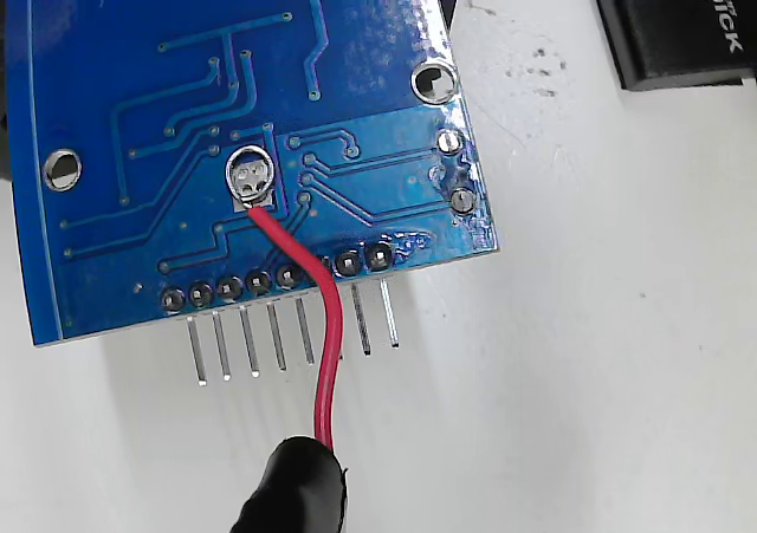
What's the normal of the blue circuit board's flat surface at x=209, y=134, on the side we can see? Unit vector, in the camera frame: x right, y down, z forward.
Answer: [0.02, -0.05, -1.00]
